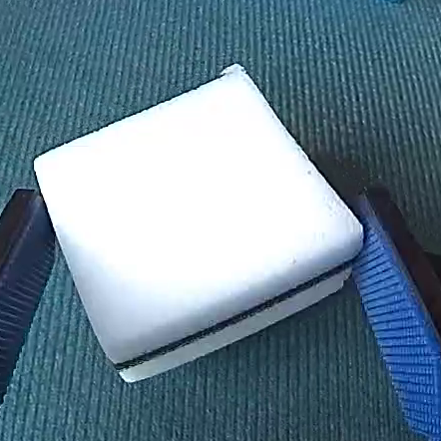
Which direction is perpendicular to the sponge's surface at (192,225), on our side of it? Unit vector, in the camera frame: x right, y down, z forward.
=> x=-0.01, y=-0.43, z=-0.90
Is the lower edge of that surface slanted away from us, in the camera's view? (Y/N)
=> N
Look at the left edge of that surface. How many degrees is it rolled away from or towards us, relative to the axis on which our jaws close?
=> 3° away from us
